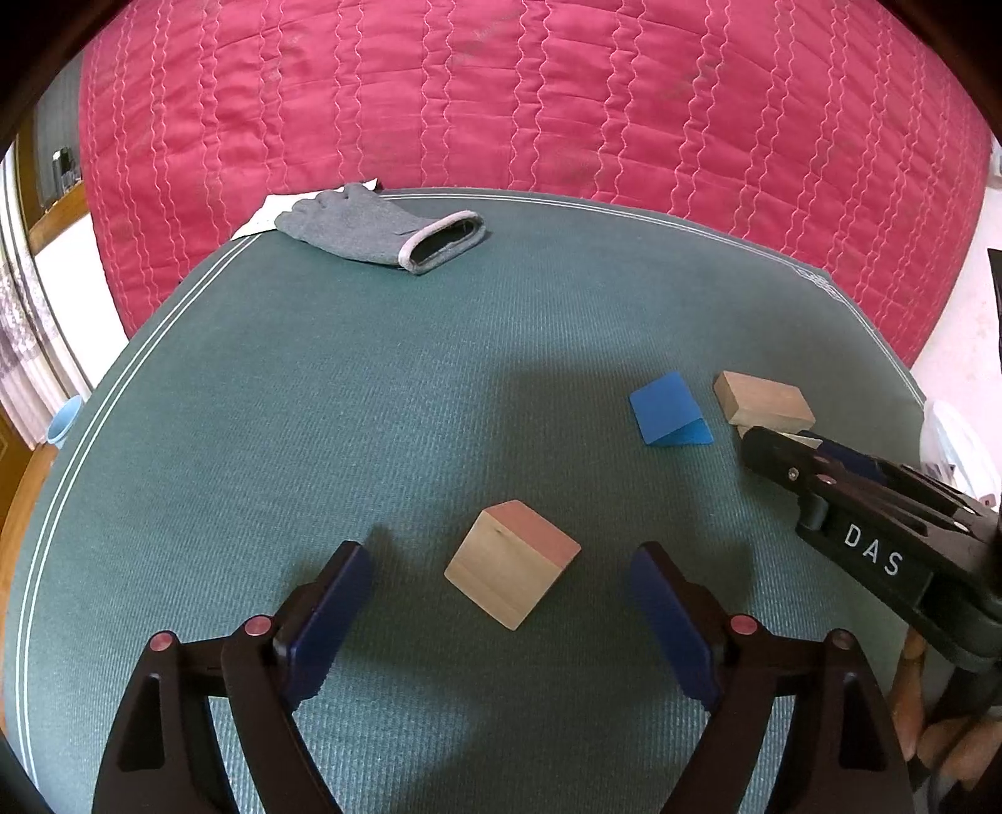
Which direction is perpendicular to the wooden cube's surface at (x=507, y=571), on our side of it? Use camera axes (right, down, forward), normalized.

(-0.47, 0.03, -0.88)

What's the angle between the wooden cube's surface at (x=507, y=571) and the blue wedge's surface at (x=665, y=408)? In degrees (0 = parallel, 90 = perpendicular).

35°

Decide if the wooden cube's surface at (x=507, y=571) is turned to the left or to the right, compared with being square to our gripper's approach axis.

To the left

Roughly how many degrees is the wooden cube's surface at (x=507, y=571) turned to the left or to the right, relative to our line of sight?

30° to the left

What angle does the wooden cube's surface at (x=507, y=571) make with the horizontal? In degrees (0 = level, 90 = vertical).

53°

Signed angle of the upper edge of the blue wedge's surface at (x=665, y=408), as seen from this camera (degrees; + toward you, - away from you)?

-31

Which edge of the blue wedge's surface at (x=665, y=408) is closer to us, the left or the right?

The right edge

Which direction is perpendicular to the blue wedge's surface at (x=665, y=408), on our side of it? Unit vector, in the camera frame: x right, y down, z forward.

(-0.63, -0.48, -0.61)

